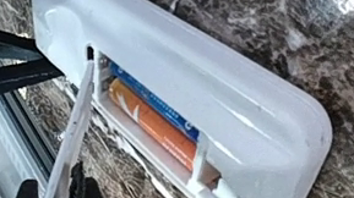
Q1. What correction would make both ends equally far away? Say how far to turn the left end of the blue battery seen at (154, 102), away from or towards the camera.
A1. Turn it towards the camera by 40°

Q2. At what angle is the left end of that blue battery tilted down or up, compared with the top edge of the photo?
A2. Up by 40°

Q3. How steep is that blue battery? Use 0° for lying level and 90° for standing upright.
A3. 4°

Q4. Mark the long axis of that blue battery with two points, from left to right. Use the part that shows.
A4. (110, 64) and (198, 138)

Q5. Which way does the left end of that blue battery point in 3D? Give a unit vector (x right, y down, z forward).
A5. [-0.63, -0.49, 0.61]

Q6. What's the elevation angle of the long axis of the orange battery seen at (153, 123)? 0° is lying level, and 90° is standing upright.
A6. 4°

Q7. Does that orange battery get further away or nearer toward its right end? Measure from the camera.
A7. Nearer

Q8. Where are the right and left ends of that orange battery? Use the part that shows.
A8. (198, 162) and (110, 84)

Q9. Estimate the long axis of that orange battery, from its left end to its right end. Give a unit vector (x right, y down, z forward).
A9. [0.64, 0.49, -0.59]

